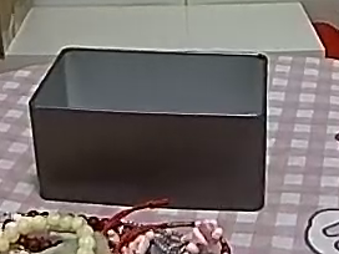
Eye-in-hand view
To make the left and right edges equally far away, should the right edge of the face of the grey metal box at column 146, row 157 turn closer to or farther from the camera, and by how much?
turn it 9° farther from the camera
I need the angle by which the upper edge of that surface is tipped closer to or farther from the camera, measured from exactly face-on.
30° closer to the camera
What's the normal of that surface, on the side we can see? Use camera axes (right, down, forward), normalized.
x=-0.11, y=0.45, z=-0.88
